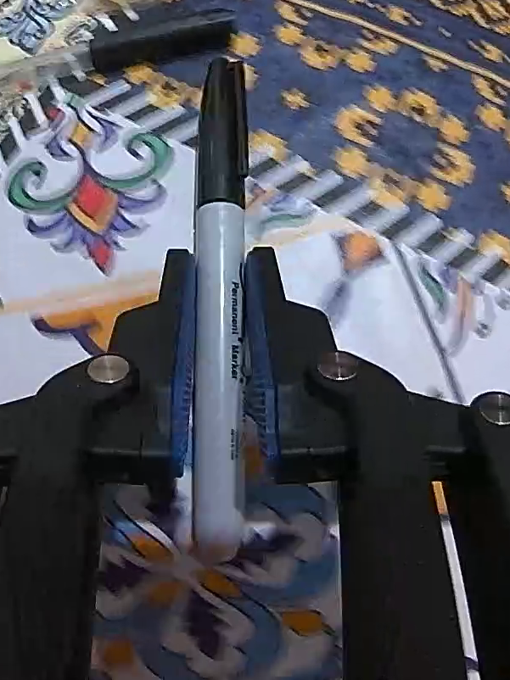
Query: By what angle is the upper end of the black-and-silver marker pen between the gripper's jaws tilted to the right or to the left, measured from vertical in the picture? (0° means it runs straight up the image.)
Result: To the right by 1 degree
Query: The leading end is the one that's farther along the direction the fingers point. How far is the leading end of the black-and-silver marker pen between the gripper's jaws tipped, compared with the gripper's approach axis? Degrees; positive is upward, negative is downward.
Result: 36
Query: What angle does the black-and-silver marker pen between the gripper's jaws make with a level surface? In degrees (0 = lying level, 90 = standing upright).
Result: 6 degrees
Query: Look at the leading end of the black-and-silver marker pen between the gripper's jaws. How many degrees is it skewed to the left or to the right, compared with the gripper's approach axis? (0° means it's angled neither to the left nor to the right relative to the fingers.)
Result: To the right by 1 degree
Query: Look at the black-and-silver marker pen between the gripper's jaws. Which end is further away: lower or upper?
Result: The upper end
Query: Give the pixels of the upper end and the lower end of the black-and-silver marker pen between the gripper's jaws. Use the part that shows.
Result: (222, 58) and (215, 561)
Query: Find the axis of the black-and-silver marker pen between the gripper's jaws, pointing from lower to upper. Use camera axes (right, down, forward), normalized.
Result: [-0.02, -0.96, 0.29]
